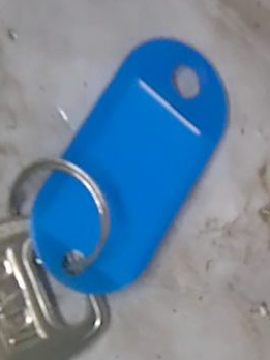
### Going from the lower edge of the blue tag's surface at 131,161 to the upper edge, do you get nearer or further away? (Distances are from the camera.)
further away

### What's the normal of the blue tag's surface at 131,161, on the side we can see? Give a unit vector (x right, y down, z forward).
(0.24, -0.23, -0.94)

